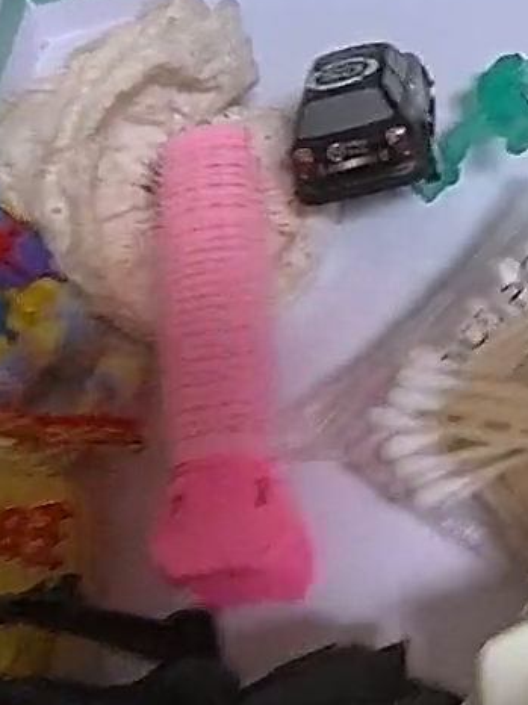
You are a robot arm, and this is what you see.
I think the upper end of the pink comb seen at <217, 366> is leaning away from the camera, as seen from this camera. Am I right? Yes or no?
Yes.

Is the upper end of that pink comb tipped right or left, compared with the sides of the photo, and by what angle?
Left by 3°.

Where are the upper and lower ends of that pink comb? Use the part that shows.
<208, 125> and <233, 606>

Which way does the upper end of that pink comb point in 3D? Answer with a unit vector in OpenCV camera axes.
x=-0.07, y=-0.88, z=0.47

